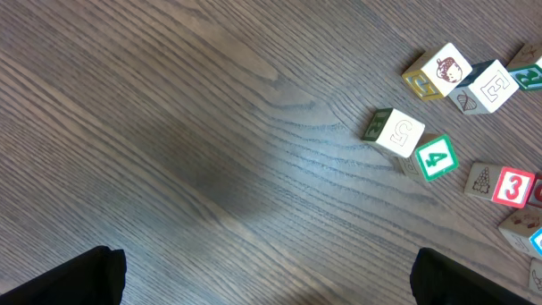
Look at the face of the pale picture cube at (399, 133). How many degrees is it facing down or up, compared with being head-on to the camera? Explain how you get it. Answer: Normal (right, down, forward): x=0.08, y=0.10, z=-0.99
Result: 3 deg down.
